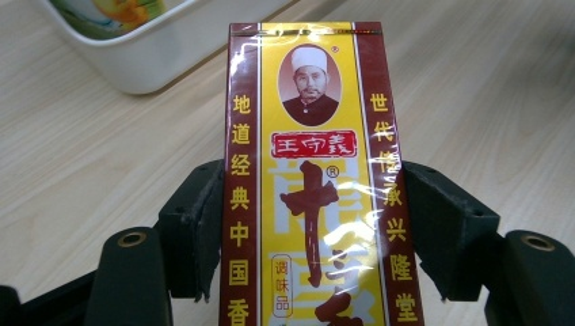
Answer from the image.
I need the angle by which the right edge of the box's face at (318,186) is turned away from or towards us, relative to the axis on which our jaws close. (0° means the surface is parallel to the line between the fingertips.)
2° away from us

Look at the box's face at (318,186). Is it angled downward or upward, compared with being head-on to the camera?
upward

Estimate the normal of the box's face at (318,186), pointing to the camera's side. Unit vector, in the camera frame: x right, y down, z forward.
(0.03, -0.29, -0.96)

